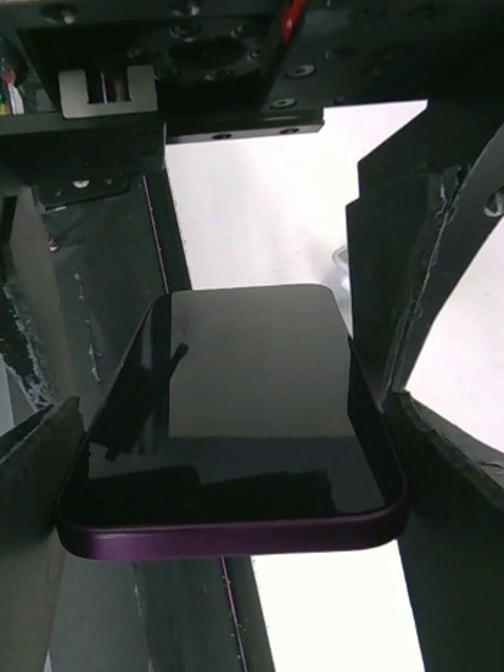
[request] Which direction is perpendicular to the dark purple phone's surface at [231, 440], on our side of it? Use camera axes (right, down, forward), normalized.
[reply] x=-0.04, y=-0.90, z=-0.43
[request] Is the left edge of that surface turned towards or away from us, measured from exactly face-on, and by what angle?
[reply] Away by 5°
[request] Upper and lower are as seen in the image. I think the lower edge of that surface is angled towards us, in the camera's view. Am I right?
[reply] Yep
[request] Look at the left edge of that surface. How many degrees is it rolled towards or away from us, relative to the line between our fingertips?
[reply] Away by 2°
